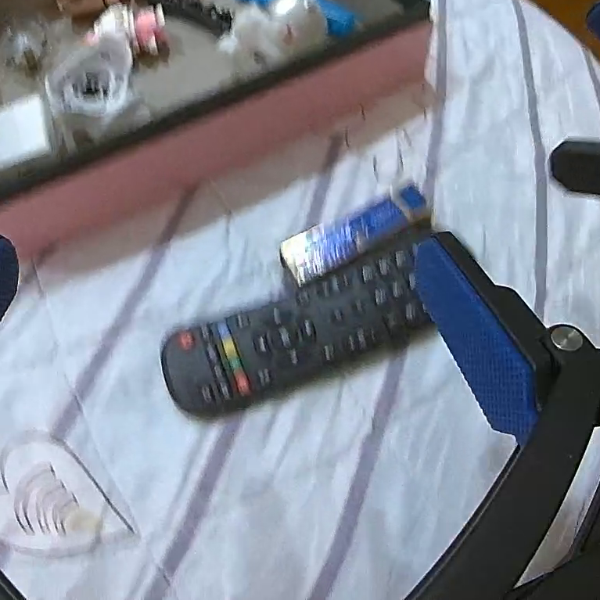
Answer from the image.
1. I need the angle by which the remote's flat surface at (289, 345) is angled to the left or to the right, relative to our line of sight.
1° left
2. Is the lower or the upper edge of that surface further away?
upper
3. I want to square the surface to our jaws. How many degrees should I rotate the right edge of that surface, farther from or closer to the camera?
turn it 9° farther from the camera
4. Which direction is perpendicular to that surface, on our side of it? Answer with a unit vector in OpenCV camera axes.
[0.00, -0.36, -0.93]
